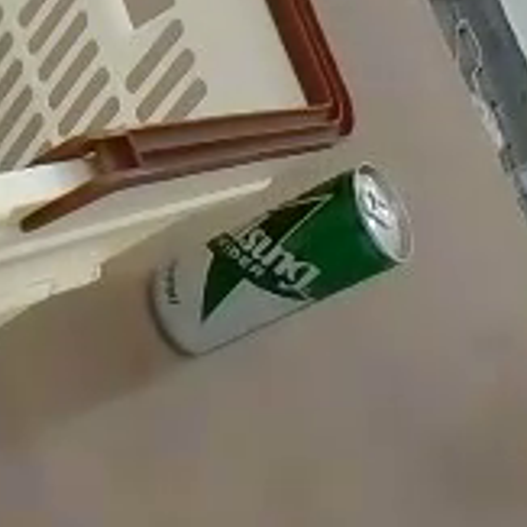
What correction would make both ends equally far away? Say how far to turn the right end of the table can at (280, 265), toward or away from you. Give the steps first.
Ends: right (403, 207); left (157, 325)
Axis, left to right (right, down, forward): x=0.81, y=-0.38, z=-0.45
Result: turn it away from me by 26°

